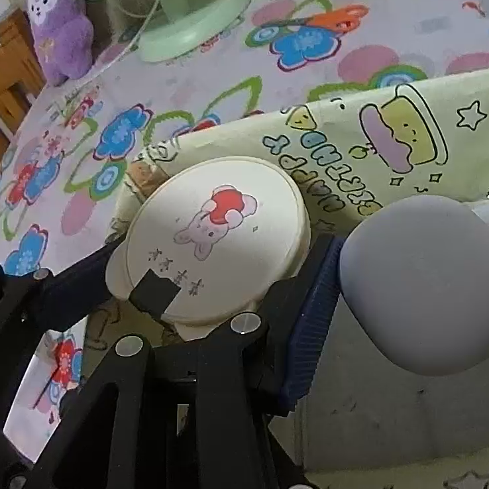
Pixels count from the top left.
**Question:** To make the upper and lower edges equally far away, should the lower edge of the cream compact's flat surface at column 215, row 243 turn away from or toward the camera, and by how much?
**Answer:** Turn it away from the camera by 38 degrees

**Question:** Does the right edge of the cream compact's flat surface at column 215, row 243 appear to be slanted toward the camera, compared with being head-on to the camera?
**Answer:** Yes

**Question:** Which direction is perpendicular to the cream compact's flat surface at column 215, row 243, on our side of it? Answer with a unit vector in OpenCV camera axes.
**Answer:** [-0.35, -0.56, -0.75]

